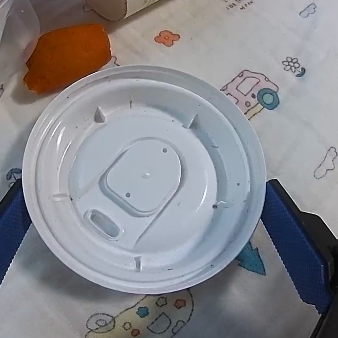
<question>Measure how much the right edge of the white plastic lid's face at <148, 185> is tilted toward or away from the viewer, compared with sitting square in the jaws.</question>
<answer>Away by 1°</answer>
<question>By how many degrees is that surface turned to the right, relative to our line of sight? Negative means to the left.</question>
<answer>2</answer>
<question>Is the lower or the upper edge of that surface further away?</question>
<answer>Upper</answer>
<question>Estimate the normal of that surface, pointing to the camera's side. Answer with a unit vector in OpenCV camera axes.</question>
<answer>x=0.10, y=-0.31, z=-0.95</answer>
